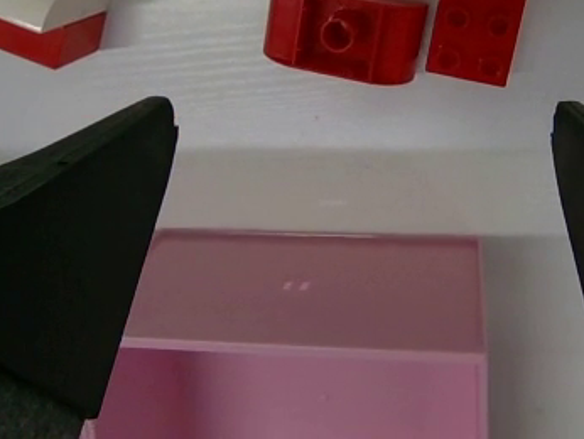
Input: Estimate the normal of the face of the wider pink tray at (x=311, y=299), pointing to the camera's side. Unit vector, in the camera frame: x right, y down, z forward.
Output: x=-0.08, y=-0.90, z=-0.43
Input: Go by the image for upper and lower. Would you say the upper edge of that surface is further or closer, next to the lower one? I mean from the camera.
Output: Further
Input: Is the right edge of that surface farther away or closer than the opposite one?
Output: Closer
